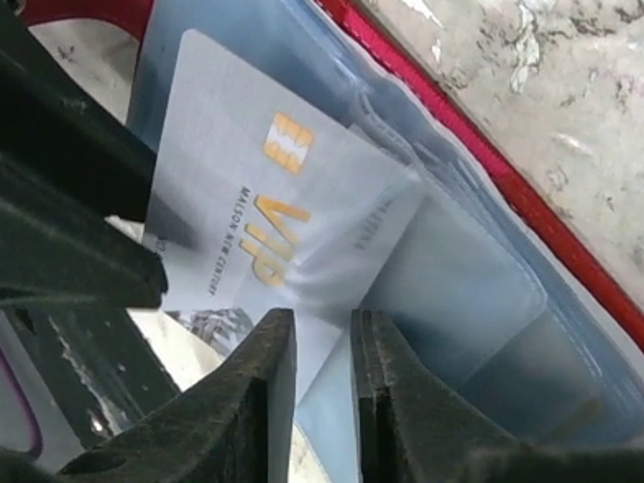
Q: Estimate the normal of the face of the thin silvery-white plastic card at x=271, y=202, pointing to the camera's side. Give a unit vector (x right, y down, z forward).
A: (-0.44, 0.47, -0.76)
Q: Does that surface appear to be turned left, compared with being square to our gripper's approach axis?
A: yes
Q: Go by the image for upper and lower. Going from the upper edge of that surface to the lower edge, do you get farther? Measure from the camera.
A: yes
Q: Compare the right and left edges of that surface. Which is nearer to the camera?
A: the right edge
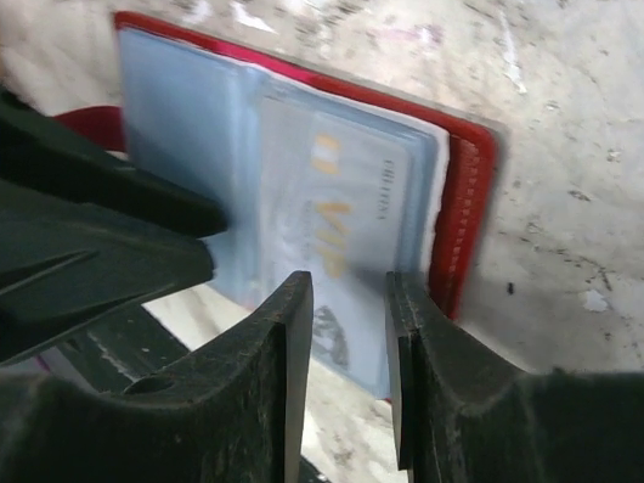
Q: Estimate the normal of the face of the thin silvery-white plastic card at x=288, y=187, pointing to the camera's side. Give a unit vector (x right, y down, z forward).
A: (-0.66, 0.35, -0.67)
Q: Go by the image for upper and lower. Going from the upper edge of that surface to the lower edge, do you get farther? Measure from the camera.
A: yes
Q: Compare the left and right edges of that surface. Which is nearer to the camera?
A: the right edge
